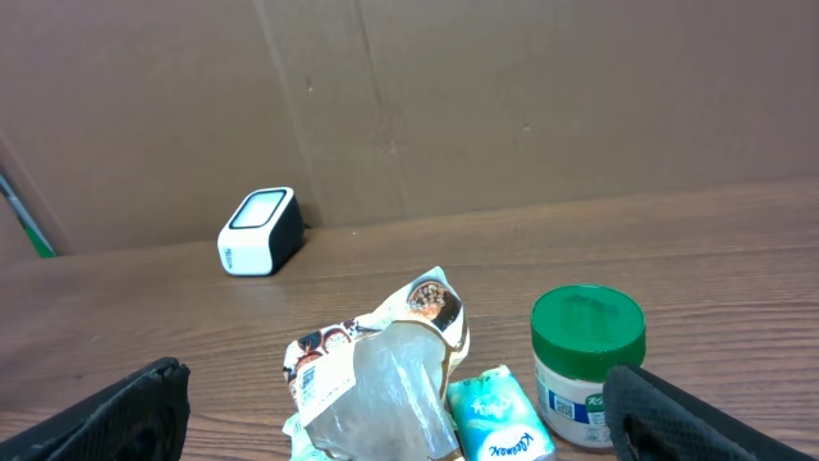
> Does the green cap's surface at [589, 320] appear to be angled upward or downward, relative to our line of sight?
Up.
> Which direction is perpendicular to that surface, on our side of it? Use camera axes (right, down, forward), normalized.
(-0.24, -0.86, -0.44)
